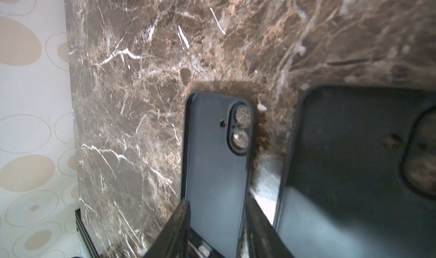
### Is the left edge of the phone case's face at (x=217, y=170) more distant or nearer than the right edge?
More distant.

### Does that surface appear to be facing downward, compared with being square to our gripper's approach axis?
No.

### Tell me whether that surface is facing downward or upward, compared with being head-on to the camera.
Down.

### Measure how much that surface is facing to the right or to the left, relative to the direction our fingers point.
Left by 38°.

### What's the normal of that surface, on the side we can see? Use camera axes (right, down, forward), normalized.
[-0.59, 0.14, -0.80]

